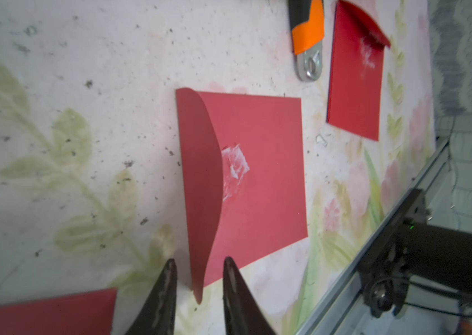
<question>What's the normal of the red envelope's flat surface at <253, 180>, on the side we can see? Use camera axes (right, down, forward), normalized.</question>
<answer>(0.64, 0.05, -0.77)</answer>
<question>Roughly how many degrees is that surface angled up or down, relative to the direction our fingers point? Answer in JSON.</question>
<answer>{"direction": "up", "degrees": 25}</answer>
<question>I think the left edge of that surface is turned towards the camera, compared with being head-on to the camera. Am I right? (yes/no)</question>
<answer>Yes.</answer>
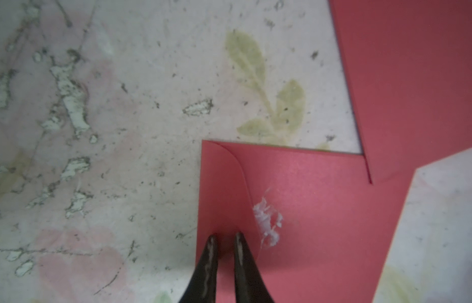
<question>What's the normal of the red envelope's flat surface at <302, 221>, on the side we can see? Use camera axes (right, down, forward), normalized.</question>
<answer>(0.05, 0.25, -0.97)</answer>
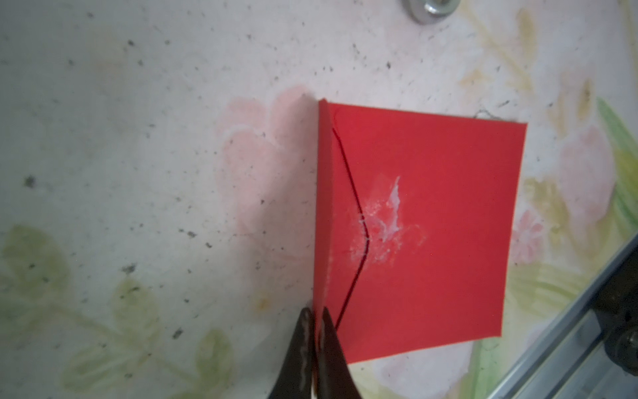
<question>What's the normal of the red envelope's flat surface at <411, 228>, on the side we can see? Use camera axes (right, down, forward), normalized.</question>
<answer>(0.29, 0.13, -0.95)</answer>
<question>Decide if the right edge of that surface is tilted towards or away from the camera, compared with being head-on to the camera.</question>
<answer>Away.</answer>
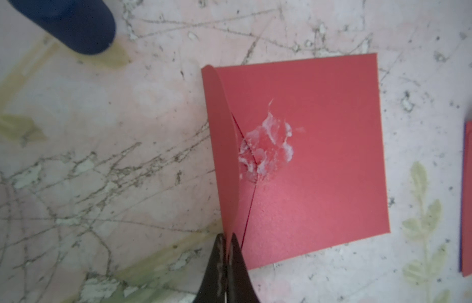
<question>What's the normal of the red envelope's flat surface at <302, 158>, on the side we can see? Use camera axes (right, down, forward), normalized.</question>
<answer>(0.22, 0.08, -0.97)</answer>
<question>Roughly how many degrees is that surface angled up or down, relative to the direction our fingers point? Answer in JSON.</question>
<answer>{"direction": "up", "degrees": 23}</answer>
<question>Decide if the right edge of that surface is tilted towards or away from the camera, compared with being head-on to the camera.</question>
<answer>Away.</answer>
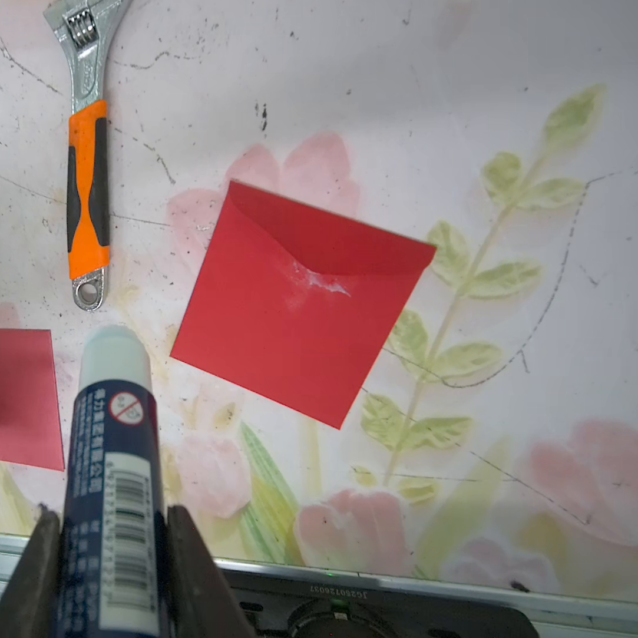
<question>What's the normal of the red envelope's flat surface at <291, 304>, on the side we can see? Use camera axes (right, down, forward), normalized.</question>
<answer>(0.16, 0.27, -0.95)</answer>
